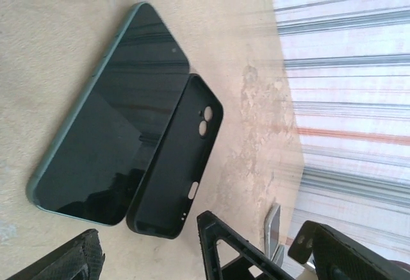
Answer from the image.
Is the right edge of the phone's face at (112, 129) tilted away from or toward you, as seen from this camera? Away from me
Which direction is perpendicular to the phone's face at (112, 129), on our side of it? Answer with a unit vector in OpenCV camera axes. (0.84, 0.14, -0.52)
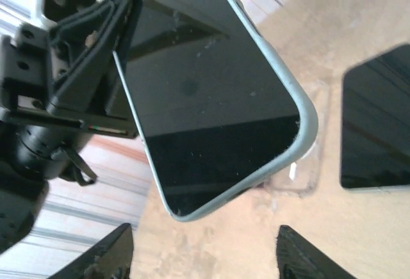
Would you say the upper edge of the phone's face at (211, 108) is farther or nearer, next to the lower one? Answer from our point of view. Farther
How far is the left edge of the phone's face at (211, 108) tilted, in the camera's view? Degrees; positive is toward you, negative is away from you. -40
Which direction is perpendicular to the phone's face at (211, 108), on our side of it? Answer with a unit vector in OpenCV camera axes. (-0.65, -0.11, -0.75)
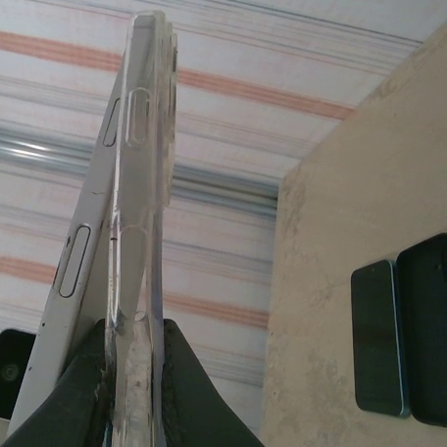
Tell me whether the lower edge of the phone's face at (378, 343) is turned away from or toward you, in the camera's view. Toward me
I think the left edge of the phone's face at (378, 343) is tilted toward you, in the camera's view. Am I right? Nope
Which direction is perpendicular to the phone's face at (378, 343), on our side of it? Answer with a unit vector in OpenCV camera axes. (-0.96, -0.18, -0.22)
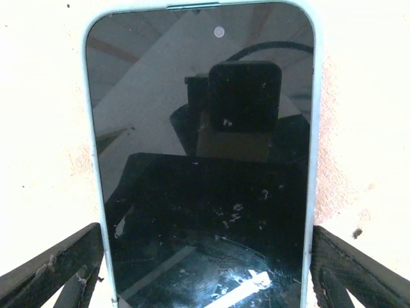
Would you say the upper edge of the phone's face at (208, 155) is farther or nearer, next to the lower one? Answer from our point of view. Nearer
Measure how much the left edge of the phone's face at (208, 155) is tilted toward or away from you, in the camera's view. Away from me by 5°
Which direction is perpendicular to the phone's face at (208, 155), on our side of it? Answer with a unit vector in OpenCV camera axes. (-0.09, 0.23, -0.97)
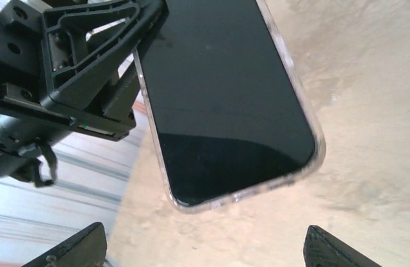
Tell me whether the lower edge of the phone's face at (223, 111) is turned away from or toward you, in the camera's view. Toward me
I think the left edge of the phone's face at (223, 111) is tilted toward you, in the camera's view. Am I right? Nope
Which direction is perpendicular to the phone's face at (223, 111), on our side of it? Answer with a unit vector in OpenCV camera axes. (-0.47, -0.21, -0.86)
